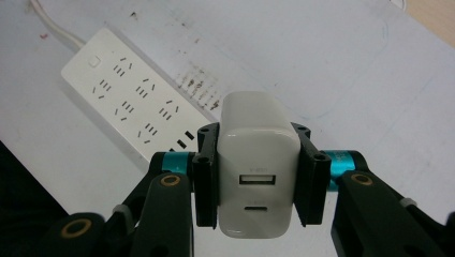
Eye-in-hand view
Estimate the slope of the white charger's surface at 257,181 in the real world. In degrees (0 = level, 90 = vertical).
26°
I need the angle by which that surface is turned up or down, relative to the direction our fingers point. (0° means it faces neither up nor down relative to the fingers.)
2° down
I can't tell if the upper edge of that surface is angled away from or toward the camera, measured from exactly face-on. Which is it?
toward
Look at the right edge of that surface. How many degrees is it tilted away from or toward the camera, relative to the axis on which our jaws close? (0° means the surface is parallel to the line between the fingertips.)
0°
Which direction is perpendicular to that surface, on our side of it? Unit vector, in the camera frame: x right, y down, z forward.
[0.00, 0.34, -0.94]
